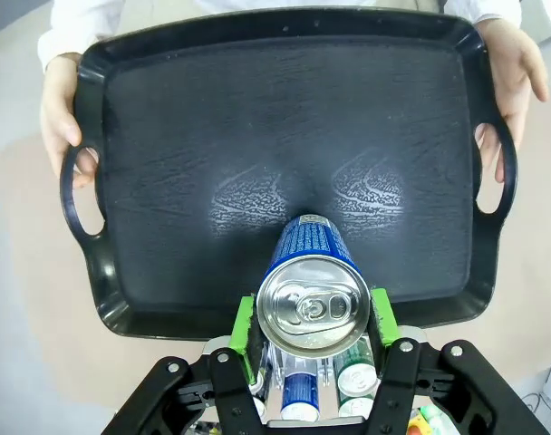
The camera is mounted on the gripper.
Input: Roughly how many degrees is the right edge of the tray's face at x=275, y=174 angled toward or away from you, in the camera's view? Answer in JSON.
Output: {"direction": "toward", "degrees": 4}
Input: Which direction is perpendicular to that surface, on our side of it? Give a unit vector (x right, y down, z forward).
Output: (-0.08, 0.18, -0.98)
